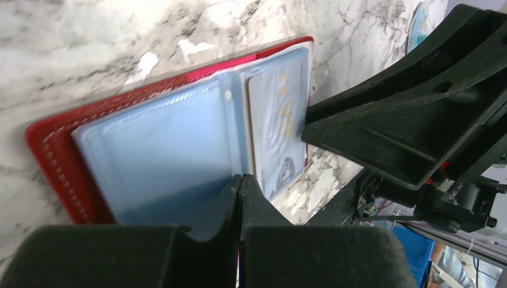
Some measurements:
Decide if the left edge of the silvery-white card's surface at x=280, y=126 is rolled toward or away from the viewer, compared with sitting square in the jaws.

Toward the viewer

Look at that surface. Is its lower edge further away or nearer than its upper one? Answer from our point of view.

Further away

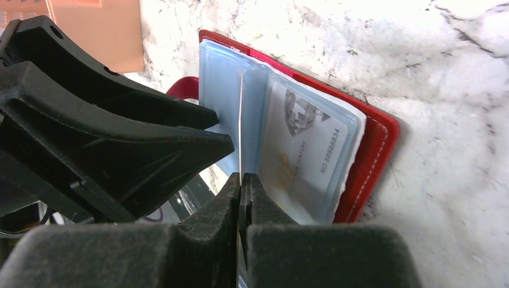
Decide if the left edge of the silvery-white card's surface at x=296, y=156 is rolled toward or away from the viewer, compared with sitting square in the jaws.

Away from the viewer

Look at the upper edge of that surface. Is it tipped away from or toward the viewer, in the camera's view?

Toward the viewer

